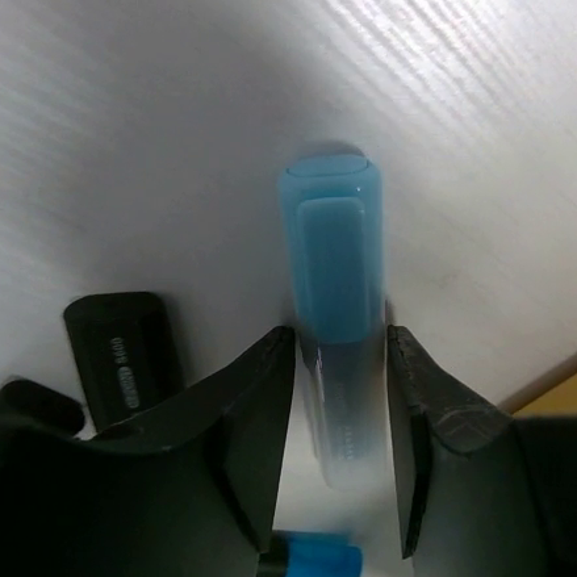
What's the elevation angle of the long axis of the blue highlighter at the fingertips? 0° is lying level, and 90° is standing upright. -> 1 degree
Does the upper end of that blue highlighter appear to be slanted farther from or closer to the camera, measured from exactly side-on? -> closer
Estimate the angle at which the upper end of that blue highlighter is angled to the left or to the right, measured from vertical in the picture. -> left by 5 degrees
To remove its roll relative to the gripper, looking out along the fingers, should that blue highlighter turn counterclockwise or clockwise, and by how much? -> turn it CW by 2 degrees
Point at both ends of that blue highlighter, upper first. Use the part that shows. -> [327, 155] and [354, 488]
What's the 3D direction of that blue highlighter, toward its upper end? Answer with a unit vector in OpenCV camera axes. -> [-0.12, -0.79, -0.60]
